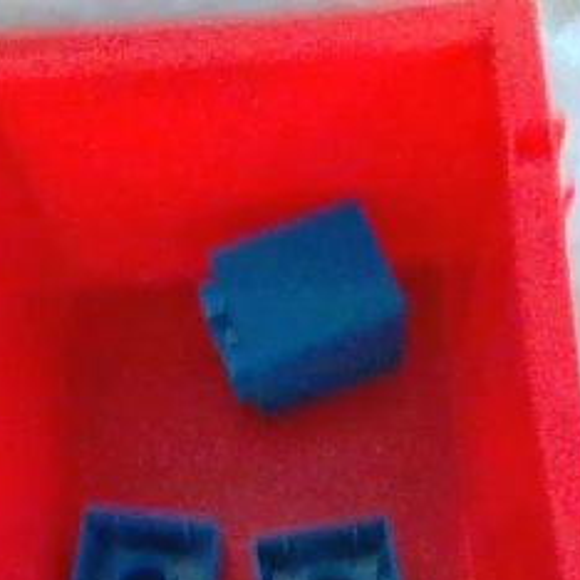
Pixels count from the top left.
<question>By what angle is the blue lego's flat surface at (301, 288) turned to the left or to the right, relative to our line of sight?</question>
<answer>4 degrees to the left</answer>
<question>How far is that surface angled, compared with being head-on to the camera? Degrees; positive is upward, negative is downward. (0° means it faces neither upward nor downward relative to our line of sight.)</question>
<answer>25</answer>
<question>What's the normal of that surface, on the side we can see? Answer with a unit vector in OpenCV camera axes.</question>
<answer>(-0.08, -0.43, -0.90)</answer>
